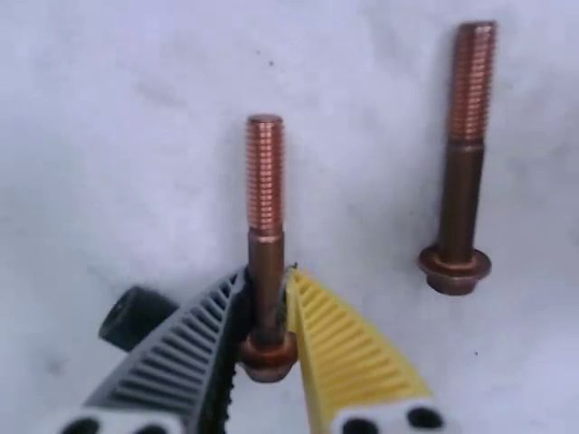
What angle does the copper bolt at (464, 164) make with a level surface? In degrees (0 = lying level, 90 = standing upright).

5°

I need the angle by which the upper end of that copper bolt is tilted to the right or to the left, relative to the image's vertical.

Right by 5°

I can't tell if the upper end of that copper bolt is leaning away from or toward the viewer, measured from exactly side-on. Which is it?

Toward

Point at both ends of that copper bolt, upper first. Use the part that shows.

(476, 22) and (452, 295)

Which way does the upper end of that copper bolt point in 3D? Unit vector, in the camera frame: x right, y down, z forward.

(-0.09, -0.91, -0.41)

